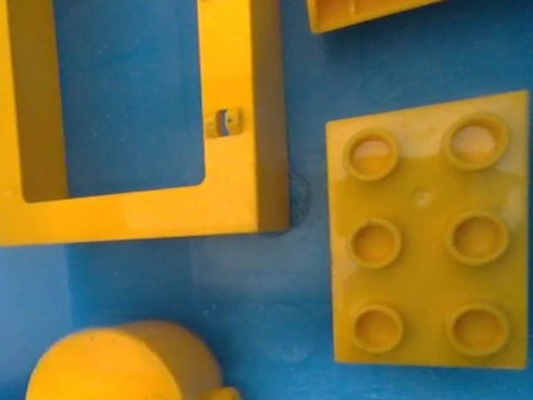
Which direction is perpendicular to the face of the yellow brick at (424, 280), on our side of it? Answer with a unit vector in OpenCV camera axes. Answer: x=-0.23, y=-0.03, z=-0.97
